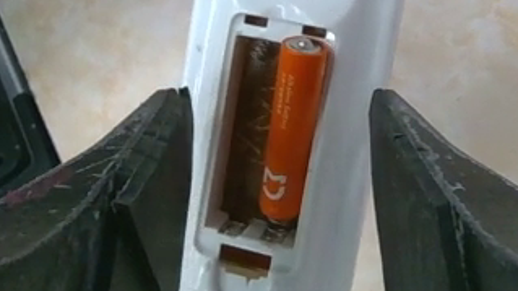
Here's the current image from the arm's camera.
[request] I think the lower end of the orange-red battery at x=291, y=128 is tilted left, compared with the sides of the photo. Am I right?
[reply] Yes.
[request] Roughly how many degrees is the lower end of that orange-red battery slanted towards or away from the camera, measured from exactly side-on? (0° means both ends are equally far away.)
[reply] 21° away from the camera.
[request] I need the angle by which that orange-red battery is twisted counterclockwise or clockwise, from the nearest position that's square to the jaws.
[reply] 11° clockwise.
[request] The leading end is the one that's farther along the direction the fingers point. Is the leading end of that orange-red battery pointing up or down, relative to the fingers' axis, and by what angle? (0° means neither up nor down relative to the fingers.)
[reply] 52° up.
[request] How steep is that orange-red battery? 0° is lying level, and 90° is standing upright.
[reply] 32°.
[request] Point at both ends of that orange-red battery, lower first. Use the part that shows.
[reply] x=275, y=224 and x=307, y=35
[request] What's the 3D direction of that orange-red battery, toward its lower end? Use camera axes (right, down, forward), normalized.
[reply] (-0.14, 0.91, 0.38)
